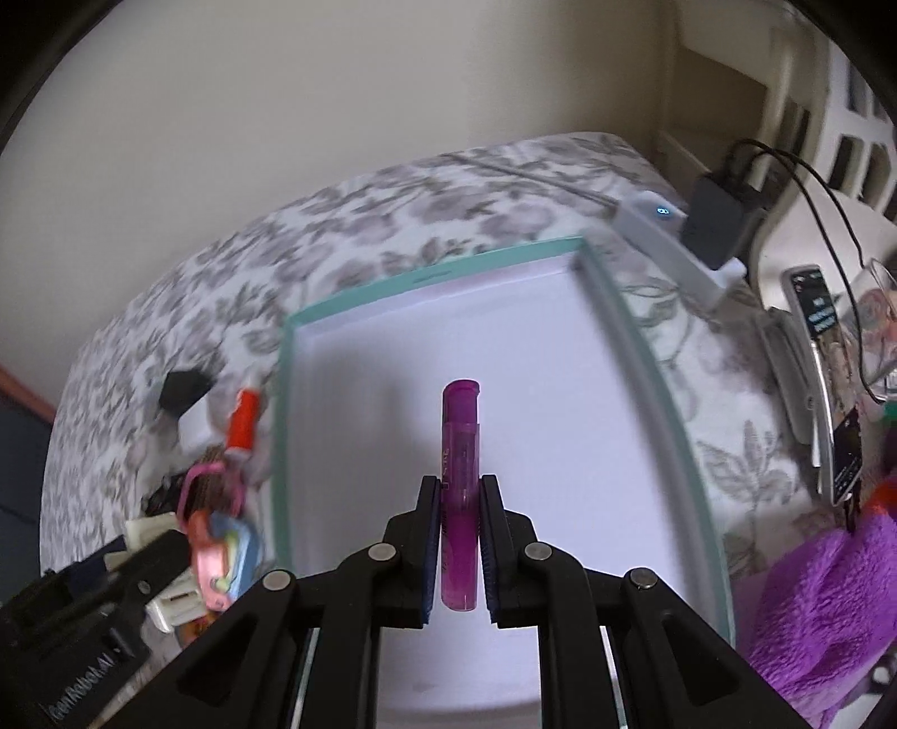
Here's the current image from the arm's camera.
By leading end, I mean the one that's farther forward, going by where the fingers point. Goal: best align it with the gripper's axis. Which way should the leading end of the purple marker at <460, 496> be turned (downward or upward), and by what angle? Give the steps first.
Ends: upper <459, 379>; lower <461, 611>
Axis, lower to upper (right, down, forward): x=0.00, y=-0.95, z=0.31
Fingers: x=0.02, y=-0.17, z=0.99
Result: turn it 62 deg down

